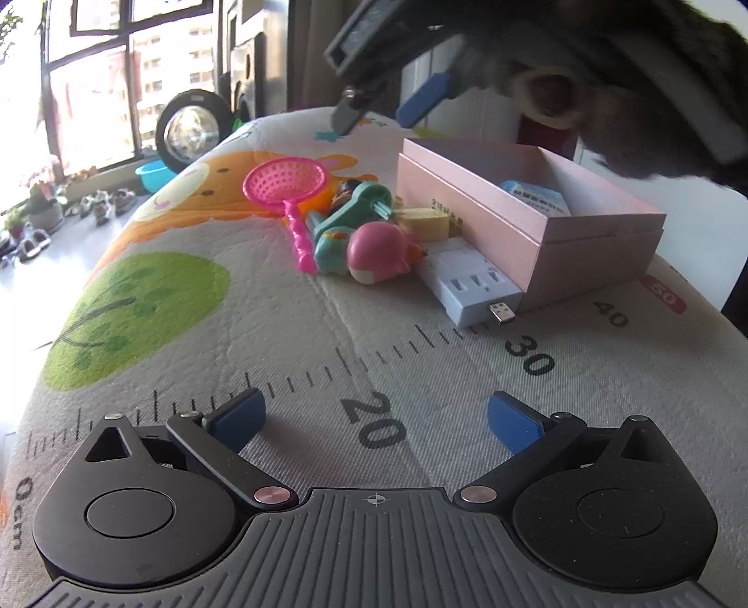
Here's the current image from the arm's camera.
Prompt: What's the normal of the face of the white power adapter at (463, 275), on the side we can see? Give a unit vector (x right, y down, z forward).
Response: x=0.02, y=-0.76, z=-0.65

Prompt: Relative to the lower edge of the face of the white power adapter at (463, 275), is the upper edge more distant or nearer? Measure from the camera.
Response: more distant

